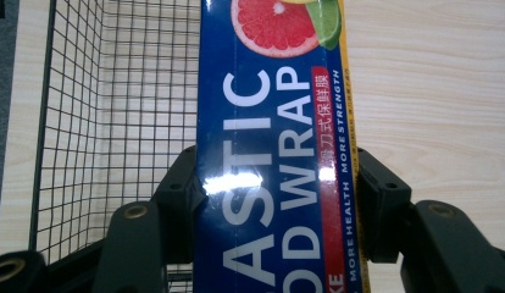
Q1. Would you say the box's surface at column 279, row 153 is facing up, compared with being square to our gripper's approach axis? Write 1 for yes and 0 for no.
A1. 1

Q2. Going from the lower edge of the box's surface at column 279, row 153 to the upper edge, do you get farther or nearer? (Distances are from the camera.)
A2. Farther

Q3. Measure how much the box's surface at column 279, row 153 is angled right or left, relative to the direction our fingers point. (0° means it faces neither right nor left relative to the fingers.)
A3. Left by 2°

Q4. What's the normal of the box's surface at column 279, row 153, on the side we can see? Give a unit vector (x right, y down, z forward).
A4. x=-0.01, y=-0.20, z=-0.98

